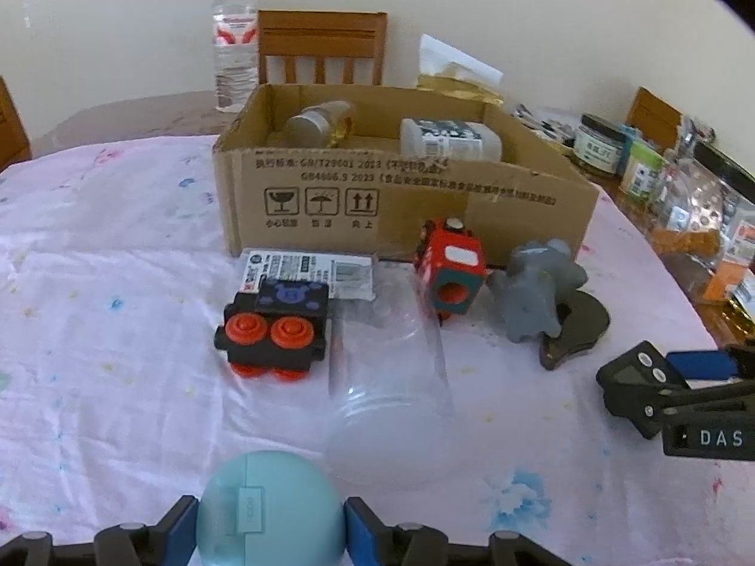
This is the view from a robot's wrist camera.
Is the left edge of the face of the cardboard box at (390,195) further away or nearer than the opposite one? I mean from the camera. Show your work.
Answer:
Normal (right, down, forward): x=0.10, y=0.59, z=-0.80
Result: Nearer.
